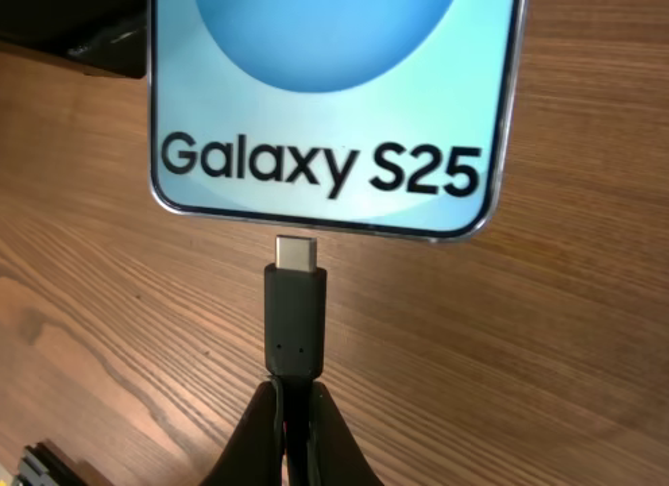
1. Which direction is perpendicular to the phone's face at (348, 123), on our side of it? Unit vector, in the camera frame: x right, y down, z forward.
[-0.13, 0.13, -0.98]
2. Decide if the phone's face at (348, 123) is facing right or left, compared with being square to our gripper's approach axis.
left
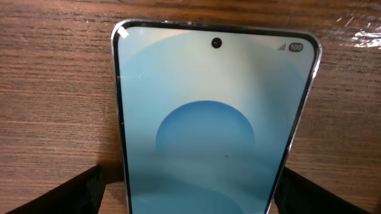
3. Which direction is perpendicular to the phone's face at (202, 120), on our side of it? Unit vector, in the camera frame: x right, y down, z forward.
[0.02, 0.37, -0.93]
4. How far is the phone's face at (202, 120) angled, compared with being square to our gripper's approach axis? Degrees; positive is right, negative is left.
1
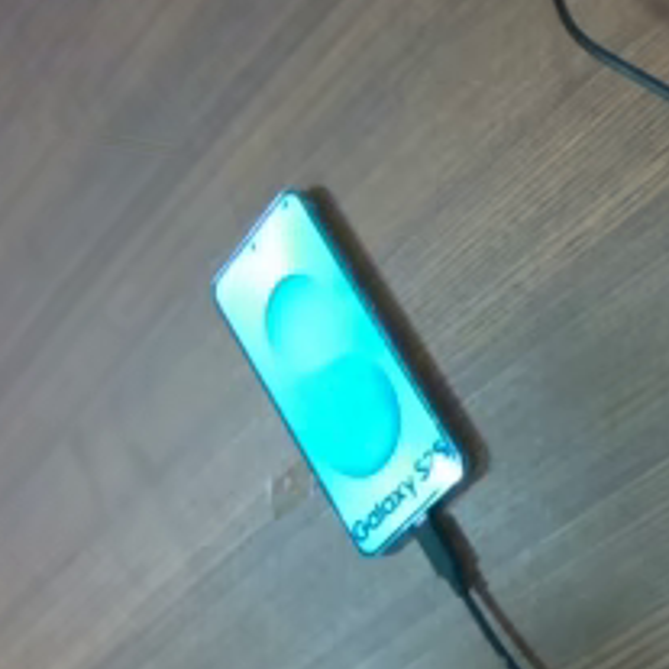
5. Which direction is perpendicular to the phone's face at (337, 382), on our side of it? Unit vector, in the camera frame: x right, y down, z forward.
[-0.73, -0.03, -0.68]
